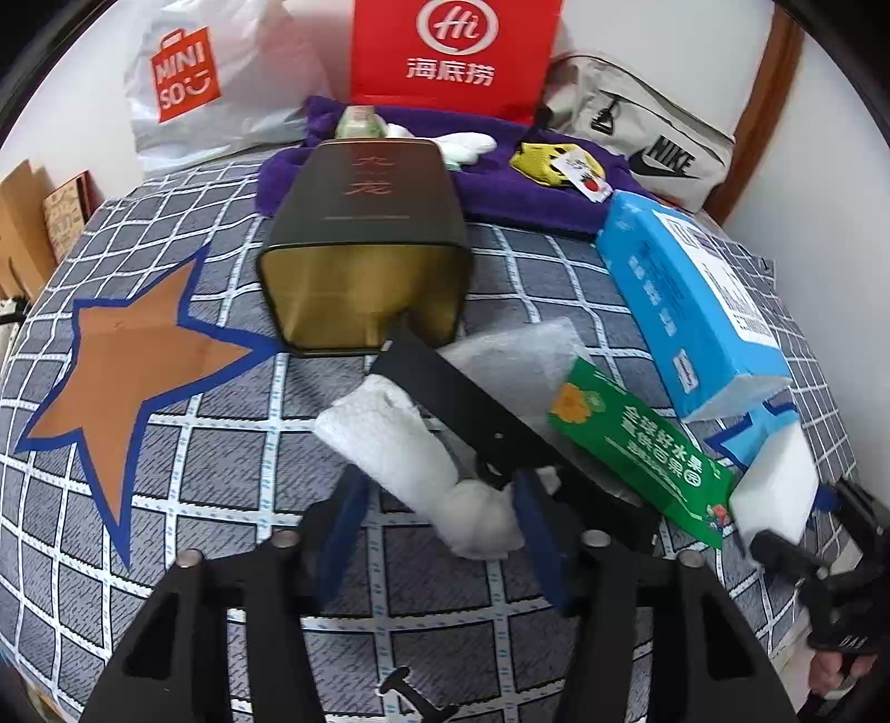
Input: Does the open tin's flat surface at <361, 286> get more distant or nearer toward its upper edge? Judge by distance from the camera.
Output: Nearer.
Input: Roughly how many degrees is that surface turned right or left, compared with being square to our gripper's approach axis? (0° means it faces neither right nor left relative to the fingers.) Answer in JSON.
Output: {"direction": "right", "degrees": 7}
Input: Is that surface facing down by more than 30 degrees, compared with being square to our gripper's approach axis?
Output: Yes.
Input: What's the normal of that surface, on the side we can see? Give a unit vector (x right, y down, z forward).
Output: (0.10, 0.82, -0.56)
